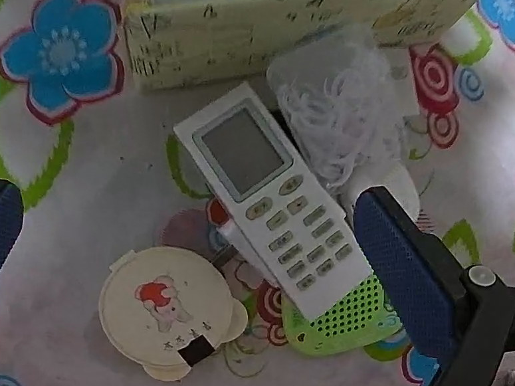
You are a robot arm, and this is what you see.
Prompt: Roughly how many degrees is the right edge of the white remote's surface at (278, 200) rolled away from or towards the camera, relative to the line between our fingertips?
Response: away from the camera by 1°

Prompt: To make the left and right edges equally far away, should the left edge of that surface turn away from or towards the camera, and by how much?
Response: turn it away from the camera by 15°

